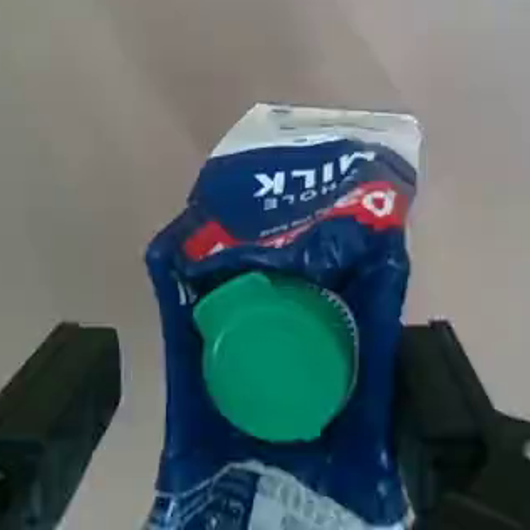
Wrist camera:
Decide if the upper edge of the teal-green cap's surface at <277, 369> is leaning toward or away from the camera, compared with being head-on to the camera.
Toward the camera.

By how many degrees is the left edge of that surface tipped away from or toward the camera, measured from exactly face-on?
Away from the camera by 8 deg.

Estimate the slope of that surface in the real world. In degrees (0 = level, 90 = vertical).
8 deg.

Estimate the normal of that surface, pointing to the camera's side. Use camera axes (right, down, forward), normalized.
x=-0.15, y=0.31, z=-0.94

